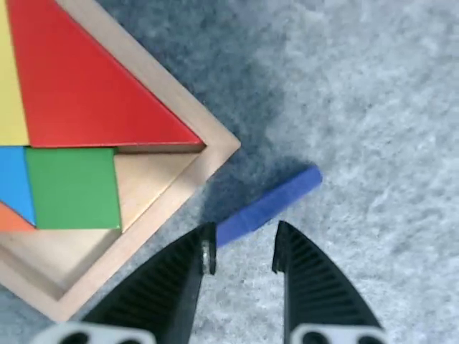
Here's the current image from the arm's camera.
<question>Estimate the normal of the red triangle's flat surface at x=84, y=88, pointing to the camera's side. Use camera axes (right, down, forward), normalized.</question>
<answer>(0.03, 0.23, -0.97)</answer>
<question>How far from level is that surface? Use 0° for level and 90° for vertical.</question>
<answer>2°</answer>
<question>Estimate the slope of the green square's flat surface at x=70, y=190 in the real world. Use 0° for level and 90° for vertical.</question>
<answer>1°</answer>
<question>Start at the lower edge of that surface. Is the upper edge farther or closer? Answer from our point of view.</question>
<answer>Closer</answer>
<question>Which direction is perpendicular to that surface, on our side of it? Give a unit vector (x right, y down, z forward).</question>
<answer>(0.00, 0.24, -0.97)</answer>
